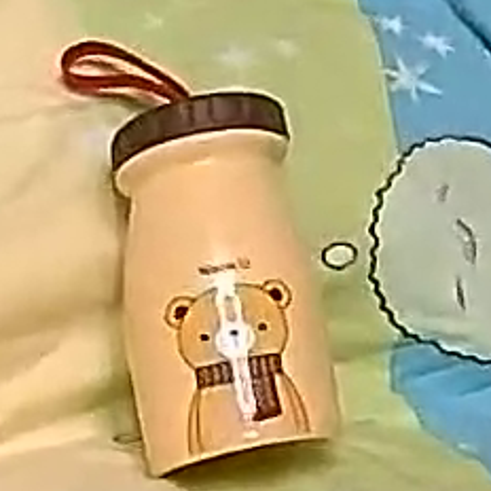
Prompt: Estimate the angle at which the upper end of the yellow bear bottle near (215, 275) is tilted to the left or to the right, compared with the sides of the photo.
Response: to the left by 7°

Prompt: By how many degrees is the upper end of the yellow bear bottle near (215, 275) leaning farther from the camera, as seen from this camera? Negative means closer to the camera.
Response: 20

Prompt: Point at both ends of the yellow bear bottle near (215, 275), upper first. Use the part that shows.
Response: (195, 90) and (240, 462)

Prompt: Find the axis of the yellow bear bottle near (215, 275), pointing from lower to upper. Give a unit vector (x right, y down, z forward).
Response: [-0.14, -0.92, 0.35]

